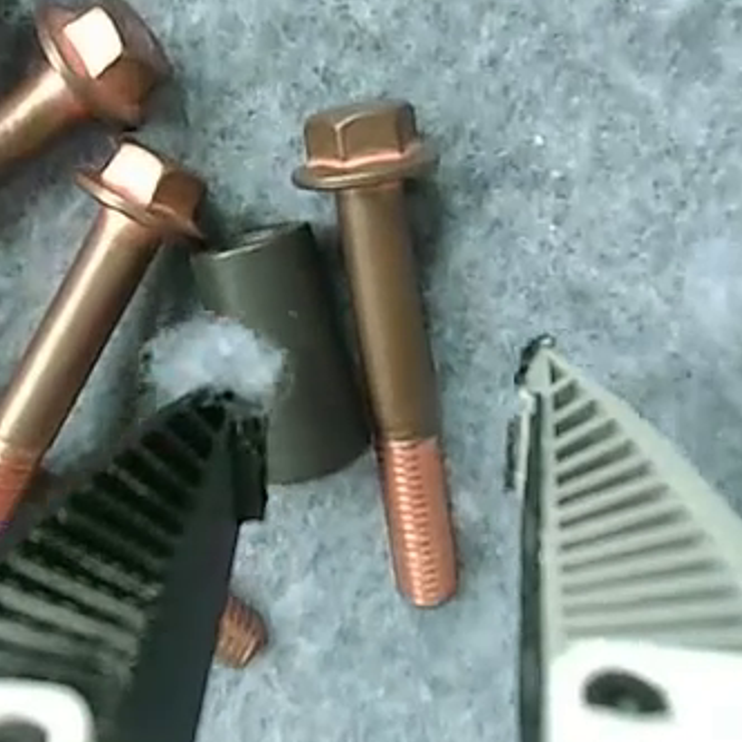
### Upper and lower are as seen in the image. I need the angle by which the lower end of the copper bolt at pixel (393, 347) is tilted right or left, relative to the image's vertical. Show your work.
Ends: lower (434, 606); upper (354, 104)
Result: 9 degrees right

